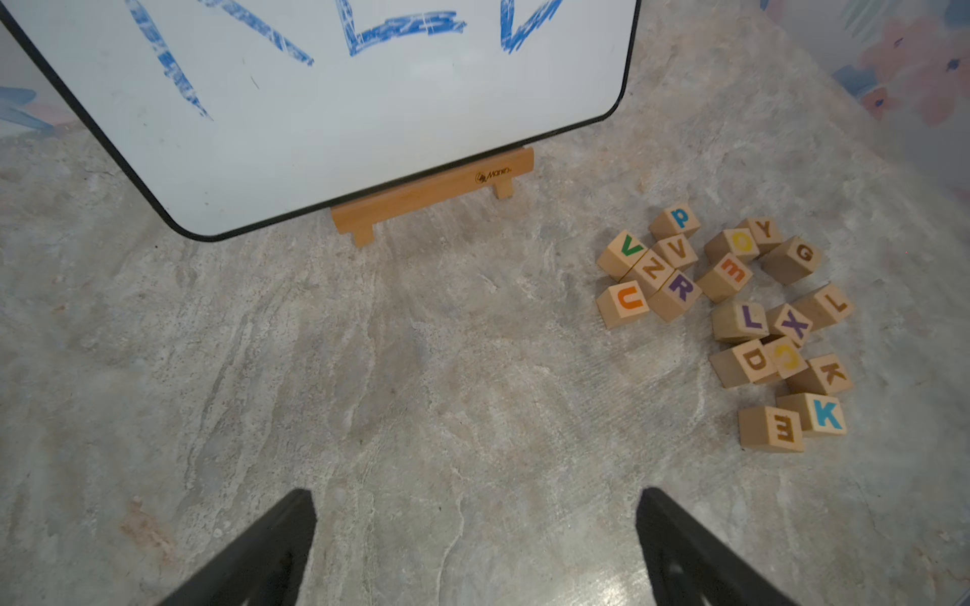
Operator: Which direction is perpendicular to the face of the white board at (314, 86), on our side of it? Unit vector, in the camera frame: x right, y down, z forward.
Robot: (0.42, 0.64, -0.65)
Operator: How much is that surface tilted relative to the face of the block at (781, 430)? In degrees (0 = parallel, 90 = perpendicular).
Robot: 67 degrees
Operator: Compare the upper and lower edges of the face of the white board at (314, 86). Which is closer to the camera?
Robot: upper
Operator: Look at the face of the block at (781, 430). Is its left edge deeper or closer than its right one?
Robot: closer
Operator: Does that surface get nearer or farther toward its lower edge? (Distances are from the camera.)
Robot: nearer
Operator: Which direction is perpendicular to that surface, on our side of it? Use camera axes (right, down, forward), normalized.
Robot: (0.10, -0.38, -0.92)
